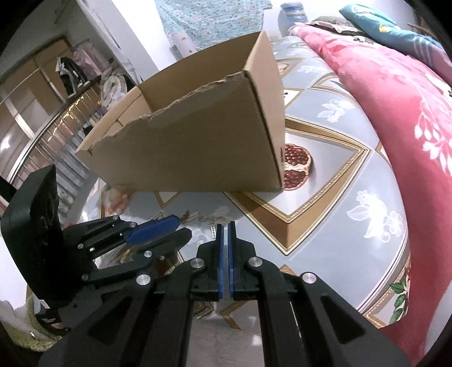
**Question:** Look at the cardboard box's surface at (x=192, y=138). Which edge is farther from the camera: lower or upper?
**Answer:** the lower edge

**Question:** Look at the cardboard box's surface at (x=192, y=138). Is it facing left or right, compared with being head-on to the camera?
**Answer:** left

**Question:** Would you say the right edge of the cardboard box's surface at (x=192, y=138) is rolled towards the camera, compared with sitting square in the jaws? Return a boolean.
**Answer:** true

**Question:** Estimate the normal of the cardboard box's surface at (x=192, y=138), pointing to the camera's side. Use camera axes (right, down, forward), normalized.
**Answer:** [-0.22, 0.84, -0.50]

